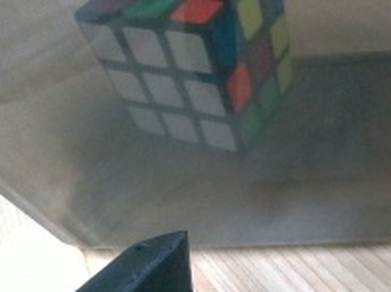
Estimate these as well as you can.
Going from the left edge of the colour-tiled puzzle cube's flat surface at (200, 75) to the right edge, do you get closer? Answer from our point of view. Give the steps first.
Normal (right, down, forward): x=-0.17, y=0.75, z=-0.64
Result: Yes
